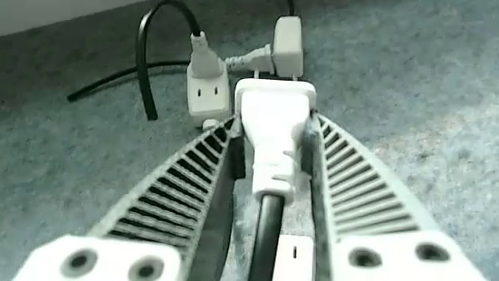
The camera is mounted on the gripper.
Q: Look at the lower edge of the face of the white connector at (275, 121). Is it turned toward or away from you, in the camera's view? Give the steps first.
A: Normal (right, down, forward): x=-0.08, y=-0.55, z=-0.83
Result: toward
